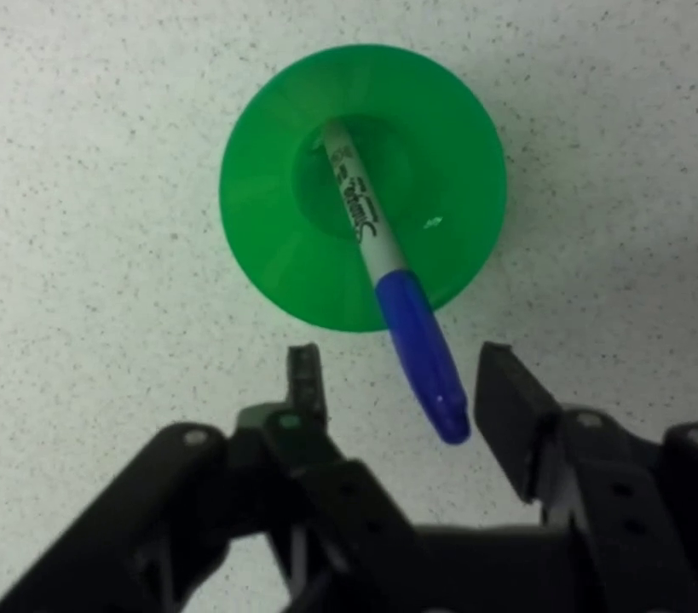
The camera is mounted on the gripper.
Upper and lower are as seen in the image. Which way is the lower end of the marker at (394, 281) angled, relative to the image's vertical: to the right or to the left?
To the right
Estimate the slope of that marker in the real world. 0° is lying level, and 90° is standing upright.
56 deg
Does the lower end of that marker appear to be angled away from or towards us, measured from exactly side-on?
Towards us
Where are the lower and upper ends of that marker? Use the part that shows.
(461, 442) and (328, 122)
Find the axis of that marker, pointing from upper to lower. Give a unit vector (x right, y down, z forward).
[0.23, 0.71, -0.67]
